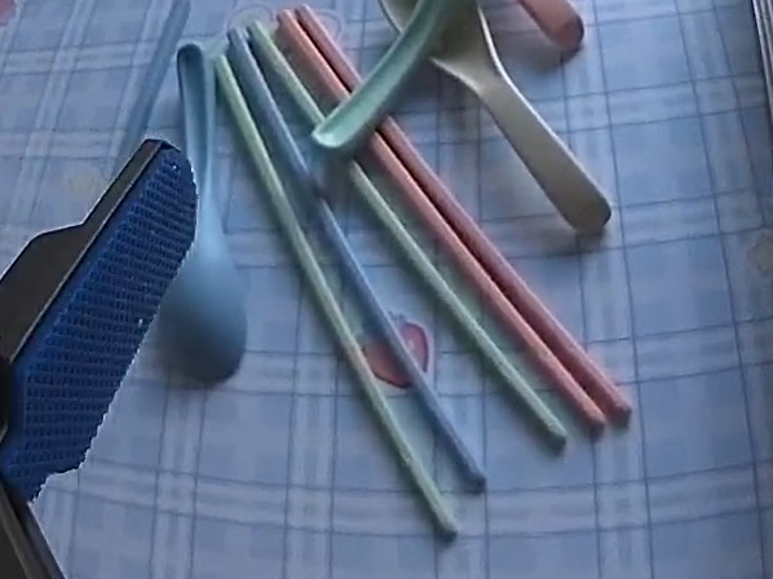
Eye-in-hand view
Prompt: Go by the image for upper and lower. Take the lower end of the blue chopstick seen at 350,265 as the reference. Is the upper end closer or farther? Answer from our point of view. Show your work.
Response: Ends: upper 229,33; lower 487,486
Axis, lower to upper (right, down, forward): (-0.45, -0.79, 0.41)
Result: farther

